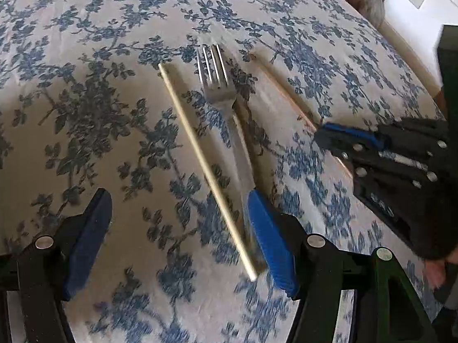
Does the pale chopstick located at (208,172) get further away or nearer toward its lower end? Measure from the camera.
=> Nearer.
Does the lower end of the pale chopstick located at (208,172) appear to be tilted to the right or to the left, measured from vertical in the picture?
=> To the right.
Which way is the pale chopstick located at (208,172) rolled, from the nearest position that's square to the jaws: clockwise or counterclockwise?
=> Counterclockwise.
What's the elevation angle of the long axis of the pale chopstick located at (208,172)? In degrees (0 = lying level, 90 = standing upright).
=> 0°.
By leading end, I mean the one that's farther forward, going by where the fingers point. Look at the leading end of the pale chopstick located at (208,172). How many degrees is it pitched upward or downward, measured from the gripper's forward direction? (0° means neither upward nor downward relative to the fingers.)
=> Upward by 44°.
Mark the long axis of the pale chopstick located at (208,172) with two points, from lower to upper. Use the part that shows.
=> (255,280) and (159,63)
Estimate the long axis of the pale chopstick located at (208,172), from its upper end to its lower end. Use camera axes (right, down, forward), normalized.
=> (0.42, 0.87, -0.25)
